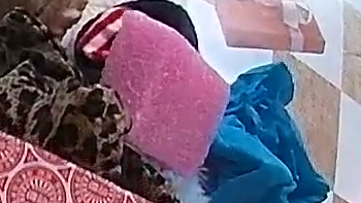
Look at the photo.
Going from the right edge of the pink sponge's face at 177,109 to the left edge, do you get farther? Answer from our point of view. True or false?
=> False
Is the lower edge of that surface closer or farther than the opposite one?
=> Farther
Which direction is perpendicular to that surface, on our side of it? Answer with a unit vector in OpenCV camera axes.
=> x=0.84, y=0.30, z=-0.46
